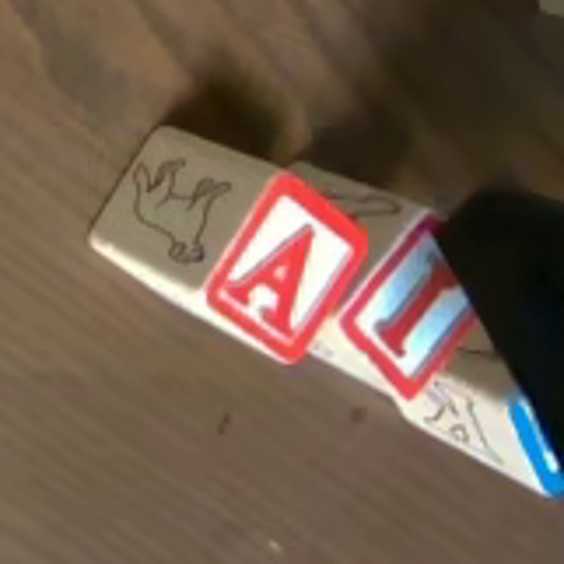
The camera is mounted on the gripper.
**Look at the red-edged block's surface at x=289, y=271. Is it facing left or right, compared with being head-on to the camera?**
Right

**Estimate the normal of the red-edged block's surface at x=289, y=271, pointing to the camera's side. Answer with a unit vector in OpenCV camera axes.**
(0.70, 0.33, -0.63)

